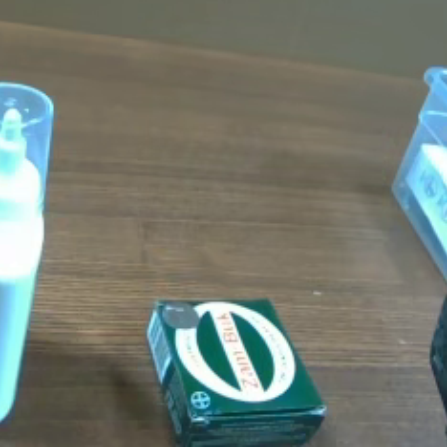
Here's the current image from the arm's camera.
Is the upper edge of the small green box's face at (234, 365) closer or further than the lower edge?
Further
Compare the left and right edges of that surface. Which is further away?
The right edge
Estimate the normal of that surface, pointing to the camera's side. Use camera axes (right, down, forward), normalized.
x=0.26, y=-0.76, z=-0.59
